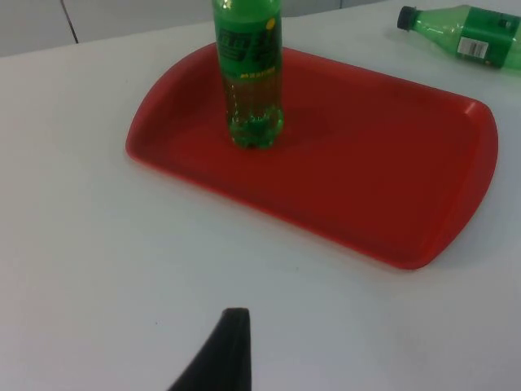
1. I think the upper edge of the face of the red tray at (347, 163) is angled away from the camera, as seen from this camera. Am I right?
Yes
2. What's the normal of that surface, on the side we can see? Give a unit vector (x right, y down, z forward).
(-0.04, -0.65, -0.76)
